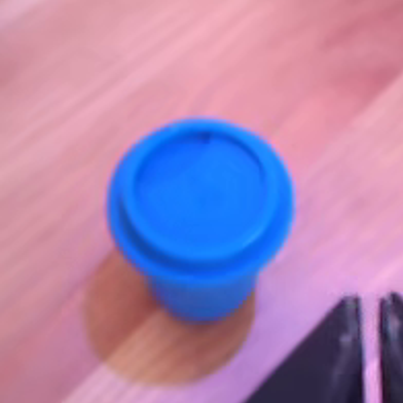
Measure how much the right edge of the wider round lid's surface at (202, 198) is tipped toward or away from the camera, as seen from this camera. 1 degree toward
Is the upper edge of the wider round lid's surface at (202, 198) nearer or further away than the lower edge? further away
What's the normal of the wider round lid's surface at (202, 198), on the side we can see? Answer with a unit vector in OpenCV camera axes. x=-0.01, y=-0.49, z=-0.87
